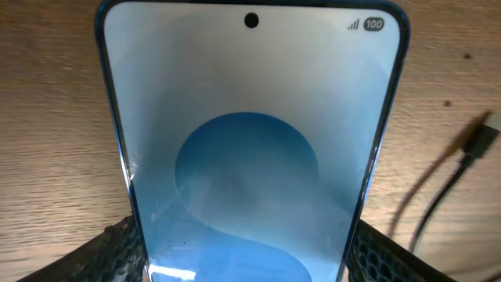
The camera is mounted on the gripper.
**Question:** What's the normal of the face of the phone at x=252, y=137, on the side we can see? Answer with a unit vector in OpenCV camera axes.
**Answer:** [-0.02, 0.40, -0.92]

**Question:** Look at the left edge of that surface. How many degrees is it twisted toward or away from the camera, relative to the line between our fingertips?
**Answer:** 1° away

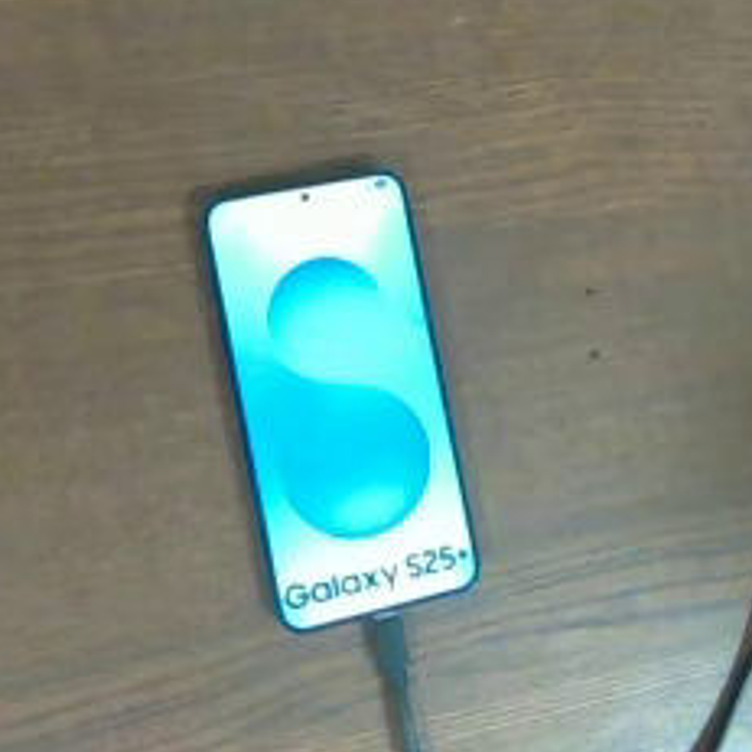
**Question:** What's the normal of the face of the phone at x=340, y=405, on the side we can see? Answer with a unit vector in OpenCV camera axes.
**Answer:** [0.15, 0.04, -0.99]

